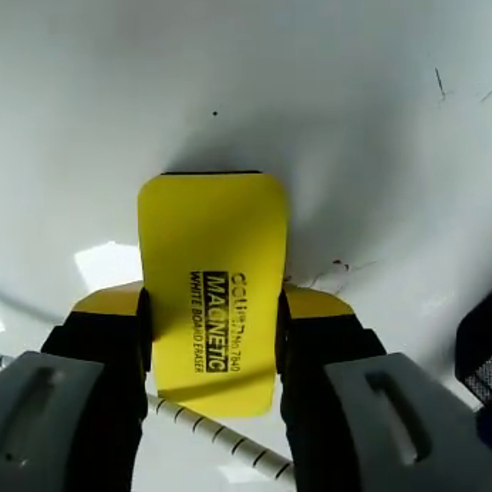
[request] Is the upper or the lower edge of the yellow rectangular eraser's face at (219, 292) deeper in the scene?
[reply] The lower edge.
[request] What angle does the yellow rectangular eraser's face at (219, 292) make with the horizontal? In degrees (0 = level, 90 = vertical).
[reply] 3 degrees.
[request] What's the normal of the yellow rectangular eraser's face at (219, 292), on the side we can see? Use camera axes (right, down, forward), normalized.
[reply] x=0.12, y=0.27, z=-0.96
